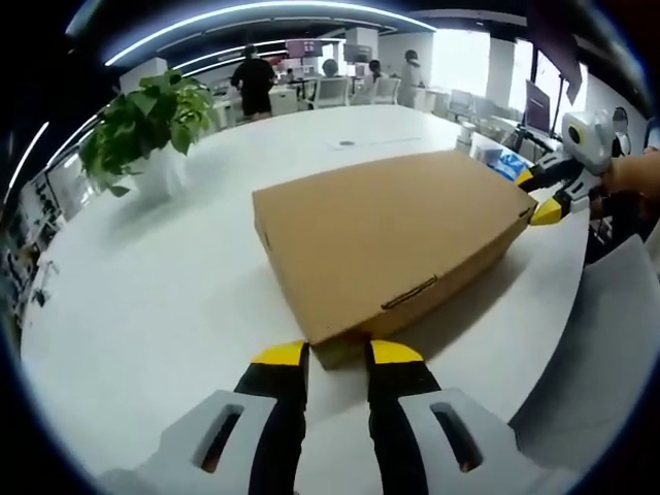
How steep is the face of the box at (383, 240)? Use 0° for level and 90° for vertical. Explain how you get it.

Normal (right, down, forward): (-0.04, -0.67, -0.74)
Up: (-0.06, -0.69, -0.72)
Result: 2°

